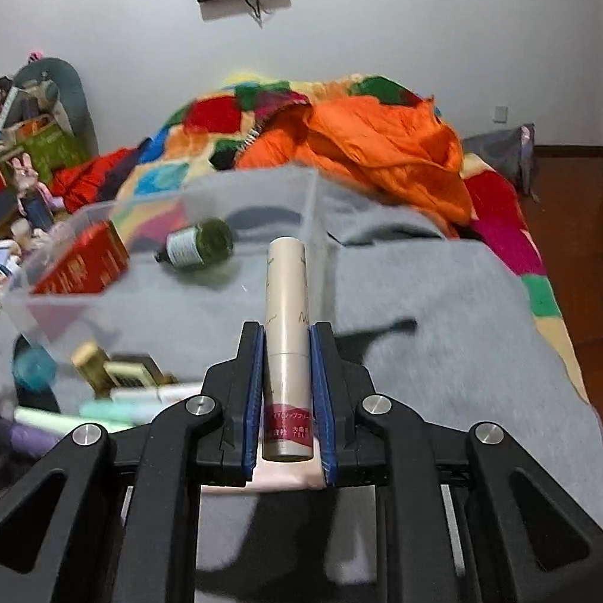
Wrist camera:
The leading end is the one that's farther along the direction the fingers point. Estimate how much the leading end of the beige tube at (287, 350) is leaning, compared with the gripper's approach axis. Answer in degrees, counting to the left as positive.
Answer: 0
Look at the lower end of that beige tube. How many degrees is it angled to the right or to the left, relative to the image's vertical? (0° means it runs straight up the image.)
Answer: 0 deg
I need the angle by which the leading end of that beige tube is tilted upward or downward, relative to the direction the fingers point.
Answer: upward by 29 deg
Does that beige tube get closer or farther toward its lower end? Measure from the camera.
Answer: closer
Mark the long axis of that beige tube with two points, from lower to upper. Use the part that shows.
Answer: (288, 461) and (286, 237)
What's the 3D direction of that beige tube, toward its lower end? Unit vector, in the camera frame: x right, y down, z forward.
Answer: x=0.03, y=0.80, z=-0.60
